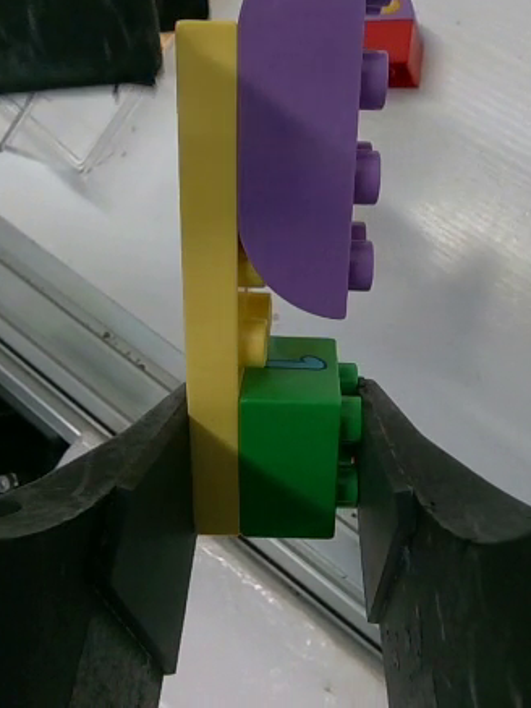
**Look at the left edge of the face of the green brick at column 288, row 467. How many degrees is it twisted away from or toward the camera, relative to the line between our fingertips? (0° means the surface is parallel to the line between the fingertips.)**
Away from the camera by 2°

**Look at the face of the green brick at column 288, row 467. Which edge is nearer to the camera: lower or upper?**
The upper edge

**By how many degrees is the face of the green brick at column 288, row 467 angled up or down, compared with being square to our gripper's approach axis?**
Up by 30°

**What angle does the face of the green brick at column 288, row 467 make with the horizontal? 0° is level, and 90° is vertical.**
28°

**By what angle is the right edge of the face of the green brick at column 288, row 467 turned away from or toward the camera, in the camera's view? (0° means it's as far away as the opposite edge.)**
Toward the camera by 5°

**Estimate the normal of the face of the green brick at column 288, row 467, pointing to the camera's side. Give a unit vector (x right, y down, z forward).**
(-0.10, 0.39, -0.91)

